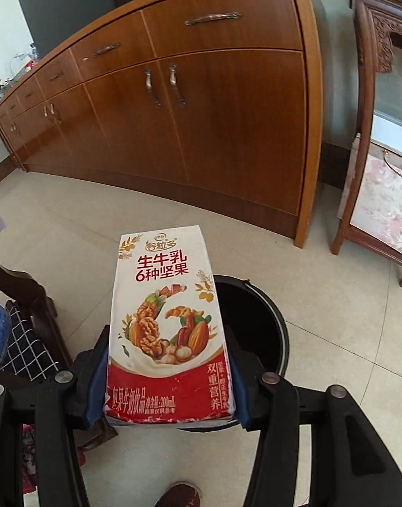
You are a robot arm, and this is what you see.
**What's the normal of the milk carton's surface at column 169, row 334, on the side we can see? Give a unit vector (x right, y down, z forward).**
[-0.07, -0.70, -0.72]

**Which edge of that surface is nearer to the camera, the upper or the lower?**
The lower edge

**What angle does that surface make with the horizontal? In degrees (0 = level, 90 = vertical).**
5 deg

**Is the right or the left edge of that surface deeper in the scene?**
The left edge

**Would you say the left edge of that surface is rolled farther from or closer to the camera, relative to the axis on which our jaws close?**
Farther from the camera

